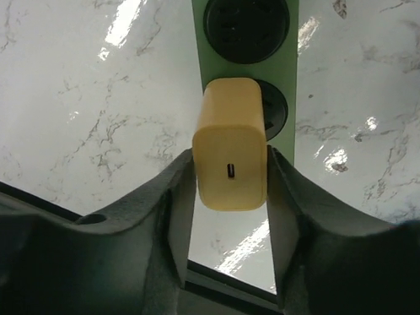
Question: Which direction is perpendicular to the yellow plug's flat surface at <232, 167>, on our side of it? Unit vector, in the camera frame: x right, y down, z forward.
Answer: [-0.07, 0.59, -0.81]

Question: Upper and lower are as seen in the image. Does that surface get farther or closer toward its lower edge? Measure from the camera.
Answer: farther

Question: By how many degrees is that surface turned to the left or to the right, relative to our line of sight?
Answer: 1° to the left

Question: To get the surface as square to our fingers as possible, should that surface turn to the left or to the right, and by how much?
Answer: turn it 1° to the right

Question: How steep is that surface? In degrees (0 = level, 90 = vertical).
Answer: 1°

